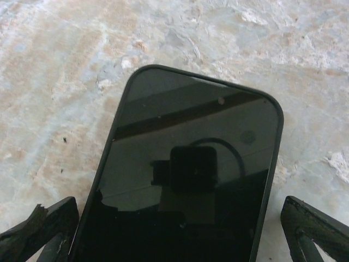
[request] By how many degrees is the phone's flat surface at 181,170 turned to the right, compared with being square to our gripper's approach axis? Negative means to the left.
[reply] 1
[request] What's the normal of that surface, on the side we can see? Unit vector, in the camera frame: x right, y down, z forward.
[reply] (-0.02, -0.18, -0.98)
